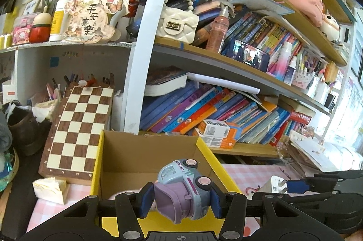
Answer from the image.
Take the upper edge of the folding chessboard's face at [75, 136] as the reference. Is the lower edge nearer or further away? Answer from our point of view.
nearer
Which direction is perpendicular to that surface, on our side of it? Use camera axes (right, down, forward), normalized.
[0.31, -0.59, -0.74]
